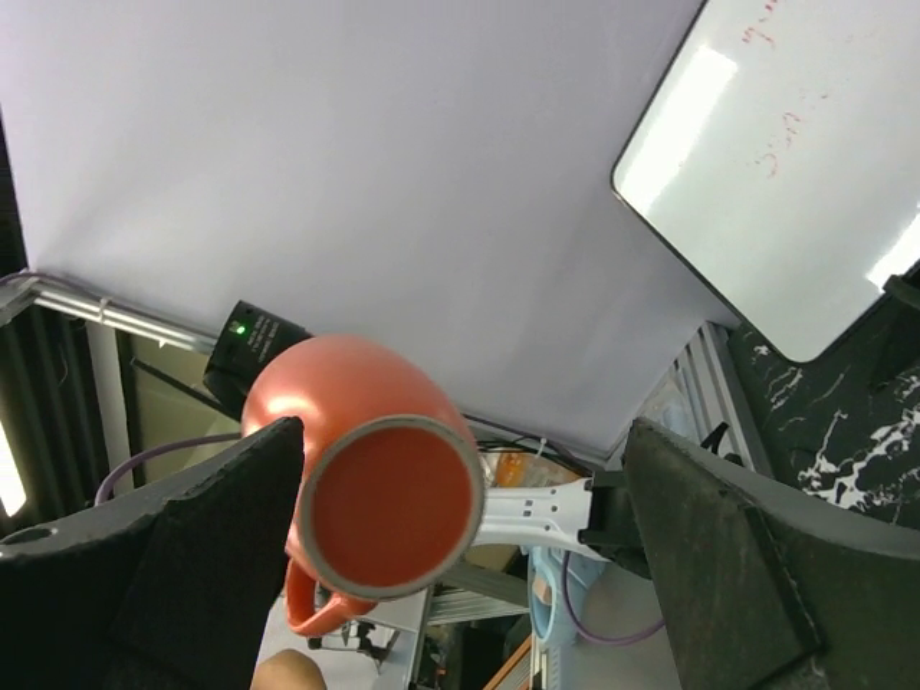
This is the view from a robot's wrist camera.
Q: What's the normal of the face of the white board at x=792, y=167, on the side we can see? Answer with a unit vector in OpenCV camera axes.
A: x=-0.85, y=0.08, z=-0.53
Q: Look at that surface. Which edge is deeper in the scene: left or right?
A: Left.
